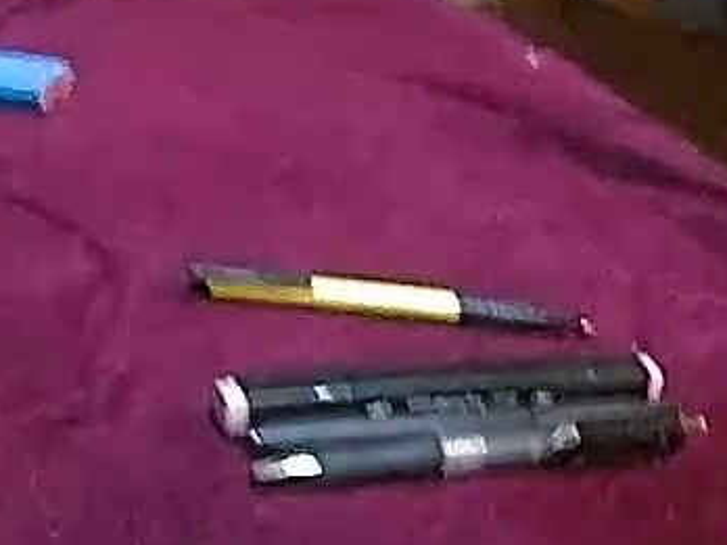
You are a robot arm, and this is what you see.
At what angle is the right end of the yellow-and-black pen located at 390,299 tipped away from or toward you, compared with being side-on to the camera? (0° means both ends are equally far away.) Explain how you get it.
Ends: right 590,327; left 188,280
Axis, left to right (right, down, forward): (0.99, 0.08, 0.08)
Result: Away by 6 degrees.
